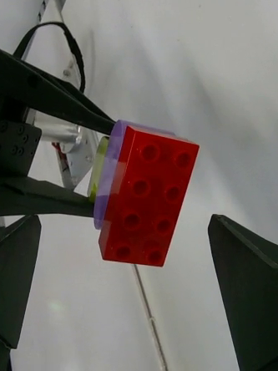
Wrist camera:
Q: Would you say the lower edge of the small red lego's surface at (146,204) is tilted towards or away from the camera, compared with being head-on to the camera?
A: Away.
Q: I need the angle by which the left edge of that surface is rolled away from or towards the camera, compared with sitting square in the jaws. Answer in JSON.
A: {"direction": "towards", "degrees": 5}
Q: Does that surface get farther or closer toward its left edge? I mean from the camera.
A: Closer.
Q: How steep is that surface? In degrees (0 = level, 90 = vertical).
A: 62 deg.
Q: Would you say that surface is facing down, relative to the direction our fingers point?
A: Nope.
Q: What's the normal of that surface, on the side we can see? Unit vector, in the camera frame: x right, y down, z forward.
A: x=0.12, y=0.30, z=-0.95
